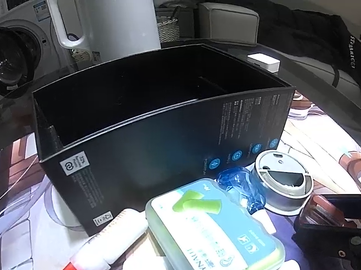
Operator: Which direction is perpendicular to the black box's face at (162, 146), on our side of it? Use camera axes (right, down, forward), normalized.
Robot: x=0.51, y=0.50, z=-0.70
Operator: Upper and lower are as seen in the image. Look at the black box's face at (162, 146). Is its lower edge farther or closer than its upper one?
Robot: farther
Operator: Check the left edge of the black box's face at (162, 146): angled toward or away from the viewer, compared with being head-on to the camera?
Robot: toward the viewer
